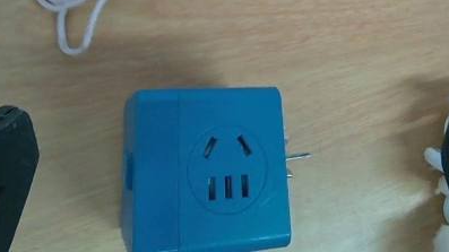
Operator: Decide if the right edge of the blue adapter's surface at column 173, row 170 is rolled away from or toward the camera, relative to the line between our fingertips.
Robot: away
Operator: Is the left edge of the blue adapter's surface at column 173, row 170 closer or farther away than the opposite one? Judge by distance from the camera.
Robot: closer
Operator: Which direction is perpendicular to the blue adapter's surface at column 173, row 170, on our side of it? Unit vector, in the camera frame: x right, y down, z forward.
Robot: [0.25, -0.04, -0.97]
